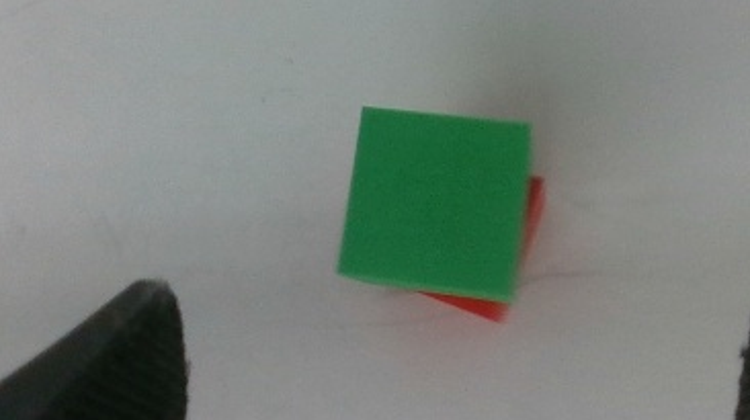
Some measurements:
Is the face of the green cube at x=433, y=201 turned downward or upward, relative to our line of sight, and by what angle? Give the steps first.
Normal (right, down, forward): x=-0.19, y=-0.09, z=-0.98
Result: Up by 6°.
